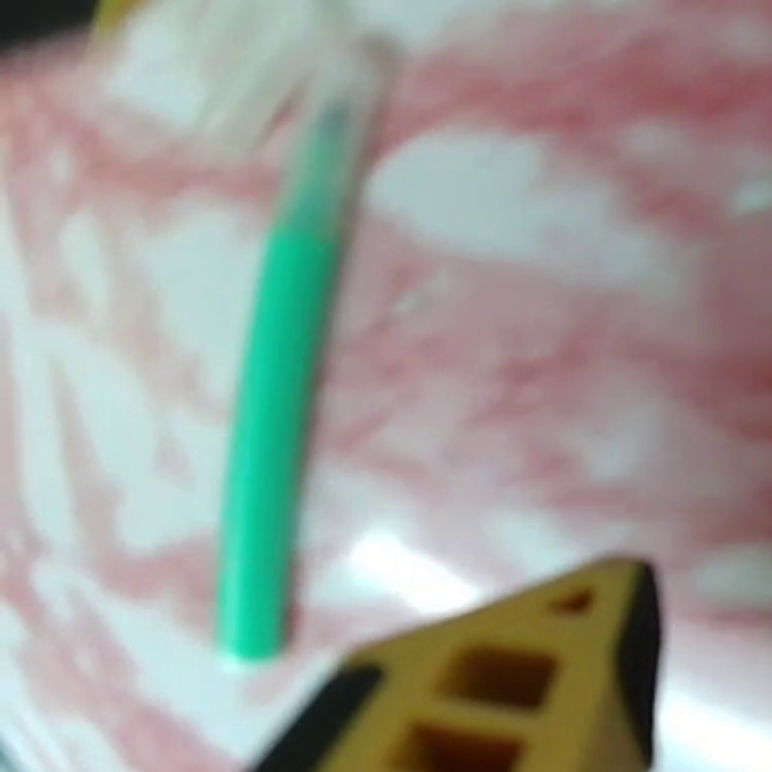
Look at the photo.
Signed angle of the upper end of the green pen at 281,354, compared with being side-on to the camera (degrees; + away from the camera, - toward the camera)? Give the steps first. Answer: Ends: upper 356,45; lower 252,662
Axis, lower to upper (right, down, forward): (0.20, -0.97, -0.11)
Result: -7
